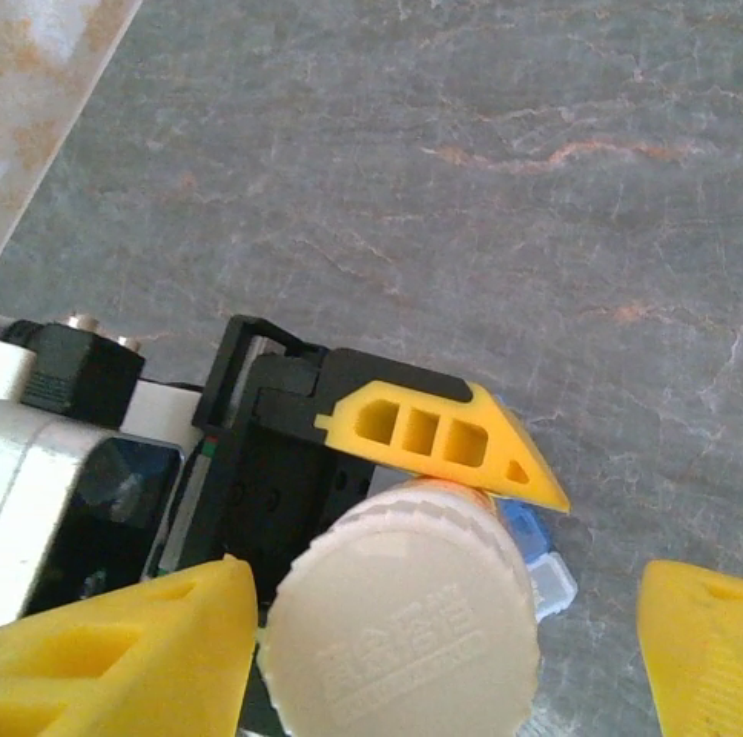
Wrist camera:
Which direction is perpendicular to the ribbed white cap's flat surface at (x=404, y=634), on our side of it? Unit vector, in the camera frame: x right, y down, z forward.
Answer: x=-0.14, y=-0.15, z=-0.98
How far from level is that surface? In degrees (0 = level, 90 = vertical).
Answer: 20 degrees.
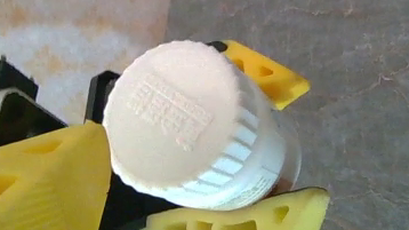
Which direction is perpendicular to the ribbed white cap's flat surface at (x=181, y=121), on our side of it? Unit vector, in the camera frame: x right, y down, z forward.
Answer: x=-0.38, y=-0.23, z=-0.89
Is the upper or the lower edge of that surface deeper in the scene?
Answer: Upper.
